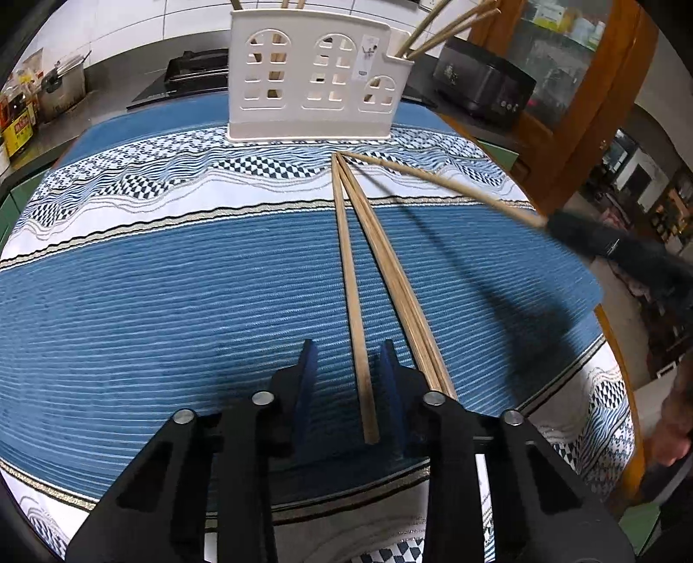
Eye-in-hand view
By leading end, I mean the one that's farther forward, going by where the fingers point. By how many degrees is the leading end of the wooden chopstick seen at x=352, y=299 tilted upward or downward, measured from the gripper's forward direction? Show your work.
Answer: Ends: upper x=332, y=153; lower x=372, y=444
Axis, lower to upper (right, down, forward): x=-0.11, y=-0.84, z=0.53
Fingers: x=0.00, y=-0.27, z=0.96
Result: up by 42 degrees
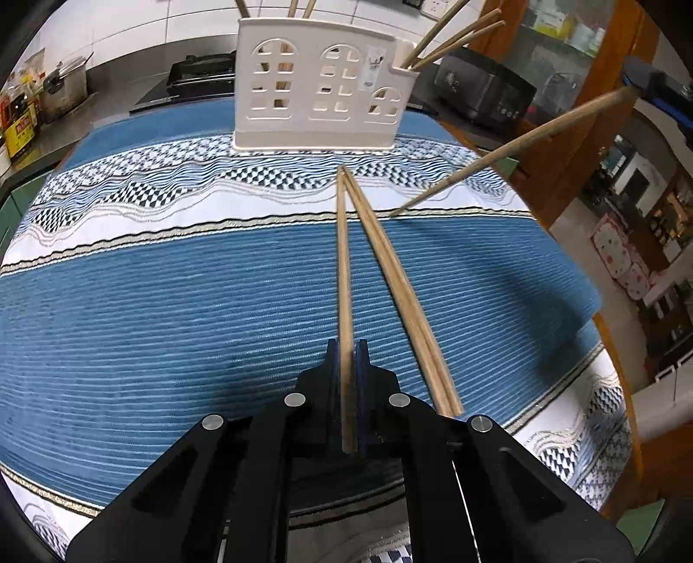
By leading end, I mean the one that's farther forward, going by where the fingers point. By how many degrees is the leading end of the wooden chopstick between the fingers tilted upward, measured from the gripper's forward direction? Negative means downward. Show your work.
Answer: Ends: upper x=340, y=172; lower x=350, y=453
Axis, lower to upper (right, down, forward): x=-0.03, y=-0.78, z=0.63
Fingers: x=0.00, y=-0.27, z=0.96
Result: 35
